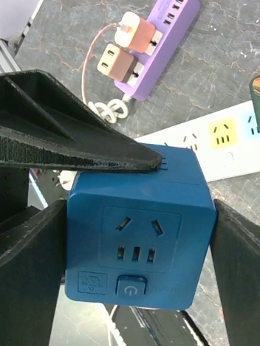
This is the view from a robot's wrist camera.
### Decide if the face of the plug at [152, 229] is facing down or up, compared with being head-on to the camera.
Down

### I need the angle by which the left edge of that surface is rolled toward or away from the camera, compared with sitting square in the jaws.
Away by 1 deg

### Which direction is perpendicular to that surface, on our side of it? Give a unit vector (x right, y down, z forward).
[-0.05, 0.38, -0.92]

